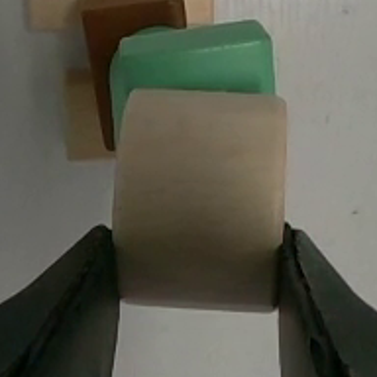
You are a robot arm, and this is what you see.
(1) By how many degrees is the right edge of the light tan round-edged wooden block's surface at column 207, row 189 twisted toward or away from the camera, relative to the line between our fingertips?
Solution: away from the camera by 6°
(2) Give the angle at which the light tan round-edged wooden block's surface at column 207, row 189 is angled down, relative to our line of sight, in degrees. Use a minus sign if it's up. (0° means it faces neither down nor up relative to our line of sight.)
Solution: -4
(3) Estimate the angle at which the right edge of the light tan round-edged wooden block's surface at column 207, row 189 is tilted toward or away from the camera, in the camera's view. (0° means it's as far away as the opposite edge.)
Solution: away from the camera by 4°
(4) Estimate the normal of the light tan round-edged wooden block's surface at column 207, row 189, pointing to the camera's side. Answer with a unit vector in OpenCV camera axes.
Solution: [0.04, -0.07, -1.00]
